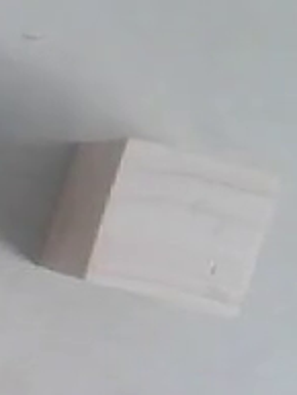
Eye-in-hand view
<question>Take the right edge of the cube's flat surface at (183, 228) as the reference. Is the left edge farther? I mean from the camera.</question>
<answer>no</answer>
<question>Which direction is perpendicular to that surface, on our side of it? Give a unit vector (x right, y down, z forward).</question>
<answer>x=0.38, y=0.01, z=-0.93</answer>
